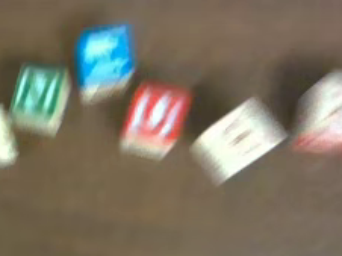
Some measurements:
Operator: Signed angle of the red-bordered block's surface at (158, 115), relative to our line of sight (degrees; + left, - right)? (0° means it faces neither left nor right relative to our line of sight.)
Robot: -5
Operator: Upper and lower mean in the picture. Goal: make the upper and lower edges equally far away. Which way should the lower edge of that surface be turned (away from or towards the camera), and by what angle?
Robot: Turn it away from the camera by 18°.
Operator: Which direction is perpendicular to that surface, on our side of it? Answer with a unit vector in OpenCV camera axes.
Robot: (0.11, -0.29, -0.95)
